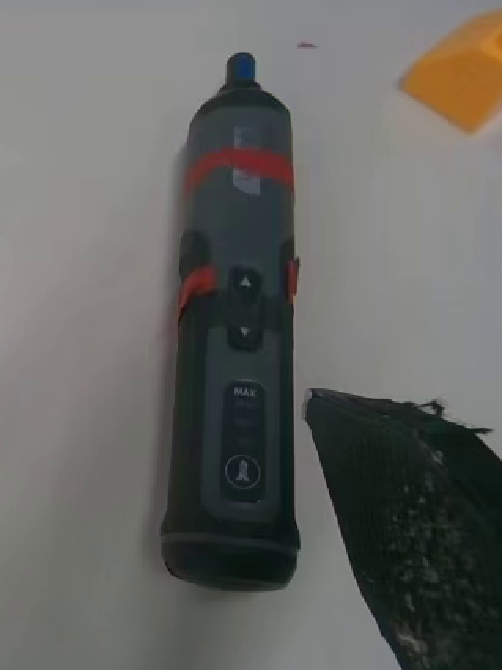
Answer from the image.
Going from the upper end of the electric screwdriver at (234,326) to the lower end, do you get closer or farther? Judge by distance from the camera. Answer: closer
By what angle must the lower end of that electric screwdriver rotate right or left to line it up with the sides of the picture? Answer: 0°
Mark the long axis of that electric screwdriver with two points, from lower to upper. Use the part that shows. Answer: (232,589) and (235,54)
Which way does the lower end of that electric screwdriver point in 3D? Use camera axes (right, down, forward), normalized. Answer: (0.01, 0.87, -0.50)
